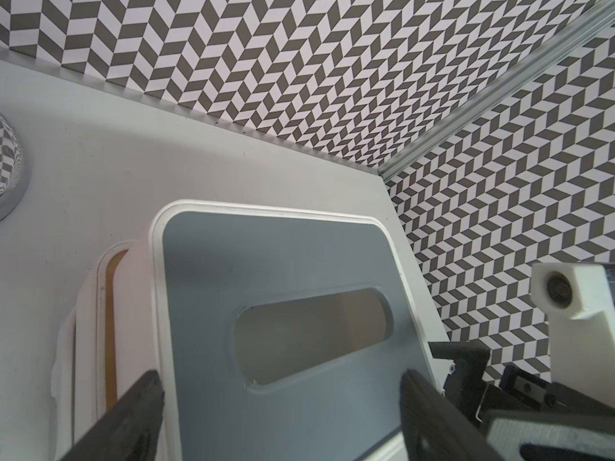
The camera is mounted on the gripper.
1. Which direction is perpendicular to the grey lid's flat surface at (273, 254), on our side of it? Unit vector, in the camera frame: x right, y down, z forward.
x=0.67, y=-0.31, z=-0.68
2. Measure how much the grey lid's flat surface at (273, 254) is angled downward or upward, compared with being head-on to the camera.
upward by 18°
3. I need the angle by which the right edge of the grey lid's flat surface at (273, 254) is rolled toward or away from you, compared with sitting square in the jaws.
away from me by 35°
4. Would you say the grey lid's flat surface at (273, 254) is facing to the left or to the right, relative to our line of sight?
to the right
